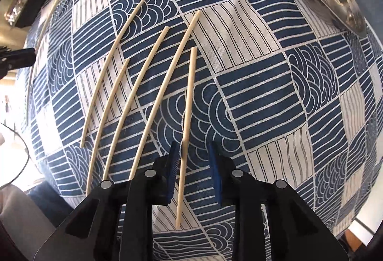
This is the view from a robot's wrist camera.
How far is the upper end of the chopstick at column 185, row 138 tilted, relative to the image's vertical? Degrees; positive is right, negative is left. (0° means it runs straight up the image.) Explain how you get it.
Ends: upper column 194, row 46; lower column 177, row 229
Result: 5
